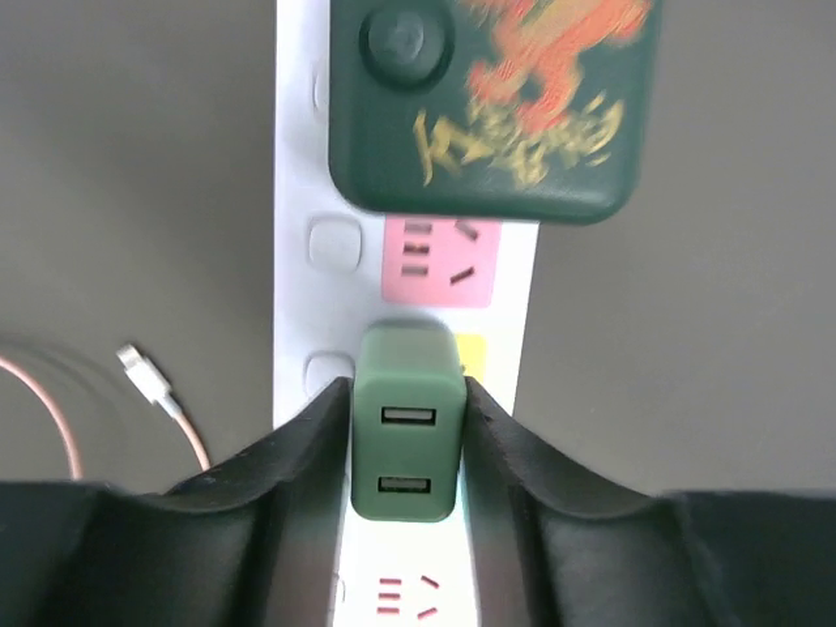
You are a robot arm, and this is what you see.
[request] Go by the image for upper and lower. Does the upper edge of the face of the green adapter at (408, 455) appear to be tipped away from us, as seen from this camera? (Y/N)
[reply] N
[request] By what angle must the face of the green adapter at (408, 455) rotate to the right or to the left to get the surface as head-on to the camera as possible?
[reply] 0°
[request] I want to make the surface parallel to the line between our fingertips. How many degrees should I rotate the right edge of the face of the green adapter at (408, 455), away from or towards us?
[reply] 0°
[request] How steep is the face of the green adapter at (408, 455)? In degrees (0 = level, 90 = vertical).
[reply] 1°
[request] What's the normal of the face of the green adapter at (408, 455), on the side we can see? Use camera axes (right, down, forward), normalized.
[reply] x=0.01, y=0.25, z=-0.97
